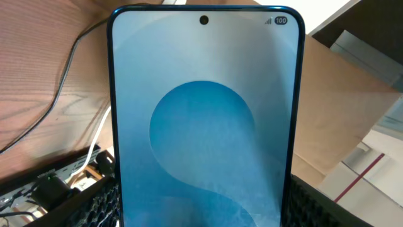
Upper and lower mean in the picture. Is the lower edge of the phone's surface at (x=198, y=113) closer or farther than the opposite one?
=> Farther
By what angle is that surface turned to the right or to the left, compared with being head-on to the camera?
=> To the left by 3°
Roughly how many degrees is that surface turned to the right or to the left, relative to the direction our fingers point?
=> To the left by 1°
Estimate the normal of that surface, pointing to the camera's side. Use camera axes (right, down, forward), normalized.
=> (-0.03, 0.19, -0.98)
